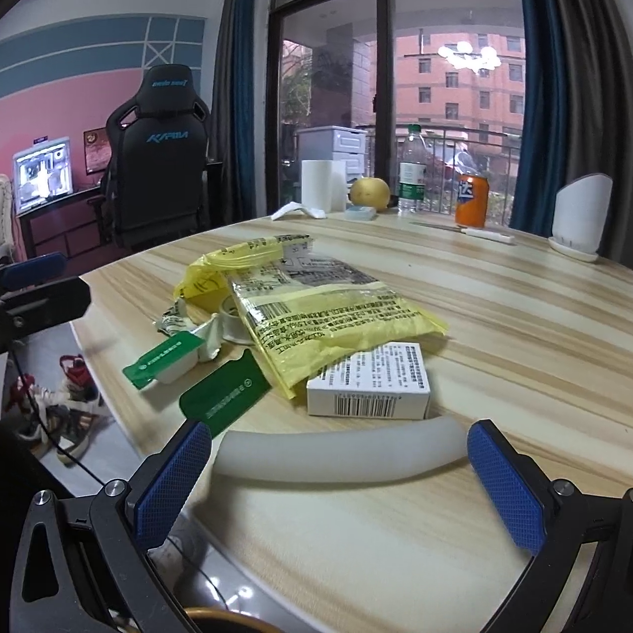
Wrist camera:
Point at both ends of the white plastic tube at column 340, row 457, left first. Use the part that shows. column 212, row 457 and column 468, row 442
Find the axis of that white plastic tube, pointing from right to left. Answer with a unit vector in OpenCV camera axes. (-1.00, 0.04, 0.01)
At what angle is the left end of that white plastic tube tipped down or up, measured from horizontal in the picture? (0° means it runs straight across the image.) down by 3 degrees
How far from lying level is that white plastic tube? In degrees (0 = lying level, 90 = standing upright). 1 degree
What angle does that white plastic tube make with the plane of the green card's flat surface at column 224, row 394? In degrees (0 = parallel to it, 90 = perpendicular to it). 47 degrees
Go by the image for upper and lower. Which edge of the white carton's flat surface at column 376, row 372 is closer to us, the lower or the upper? the lower edge
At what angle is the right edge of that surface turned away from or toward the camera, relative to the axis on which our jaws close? 0 degrees
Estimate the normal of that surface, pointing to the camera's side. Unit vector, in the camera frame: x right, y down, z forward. (-0.03, -0.89, -0.46)
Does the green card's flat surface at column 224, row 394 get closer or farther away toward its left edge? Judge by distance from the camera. closer
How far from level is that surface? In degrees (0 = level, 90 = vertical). 59 degrees
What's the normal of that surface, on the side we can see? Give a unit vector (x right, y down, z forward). (0.71, -0.25, -0.65)
